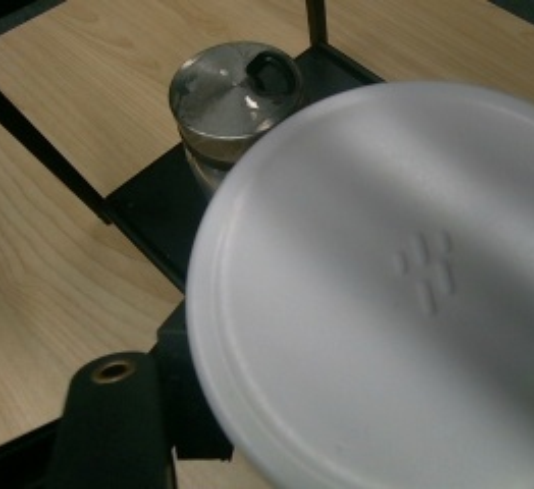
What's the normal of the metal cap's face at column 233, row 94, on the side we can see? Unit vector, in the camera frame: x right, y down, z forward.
[-0.16, -0.43, -0.89]
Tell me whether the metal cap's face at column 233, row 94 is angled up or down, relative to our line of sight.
Up.
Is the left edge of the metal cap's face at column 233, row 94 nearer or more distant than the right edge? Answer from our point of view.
More distant.
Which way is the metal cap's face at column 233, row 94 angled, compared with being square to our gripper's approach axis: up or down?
Up.
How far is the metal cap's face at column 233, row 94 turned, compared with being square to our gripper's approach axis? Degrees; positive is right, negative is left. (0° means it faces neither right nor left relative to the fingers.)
1
